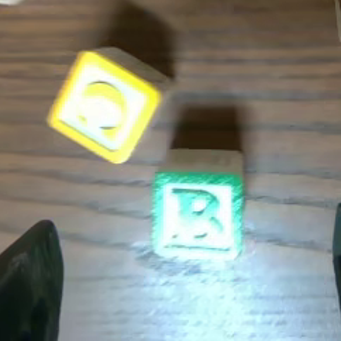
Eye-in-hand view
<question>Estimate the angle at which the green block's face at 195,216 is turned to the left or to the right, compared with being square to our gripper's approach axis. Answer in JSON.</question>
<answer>{"direction": "left", "degrees": 8}</answer>
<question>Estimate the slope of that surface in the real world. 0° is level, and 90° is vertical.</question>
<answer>2°</answer>
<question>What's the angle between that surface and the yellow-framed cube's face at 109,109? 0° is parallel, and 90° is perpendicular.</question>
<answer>2°</answer>
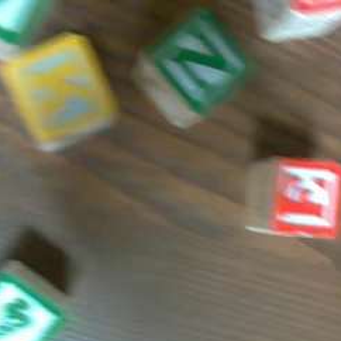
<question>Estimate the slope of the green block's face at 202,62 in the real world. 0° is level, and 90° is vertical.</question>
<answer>1°</answer>
